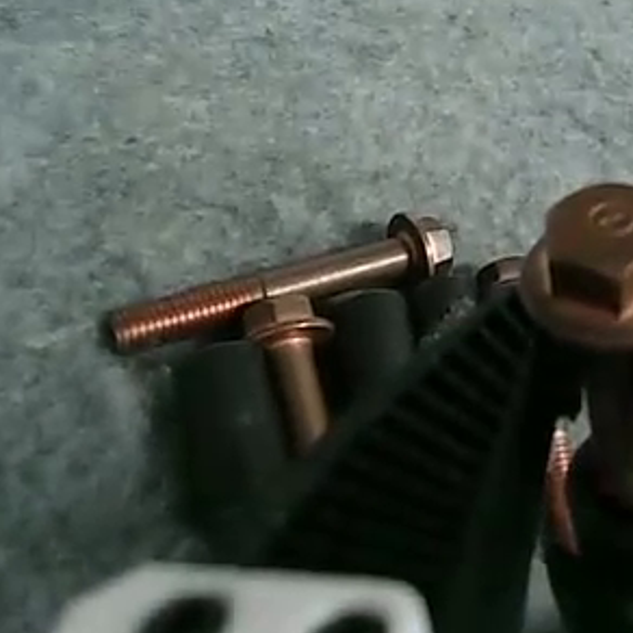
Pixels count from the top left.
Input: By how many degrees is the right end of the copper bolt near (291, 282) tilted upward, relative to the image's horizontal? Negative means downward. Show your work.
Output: Ends: right (452, 238); left (109, 332)
Result: 15
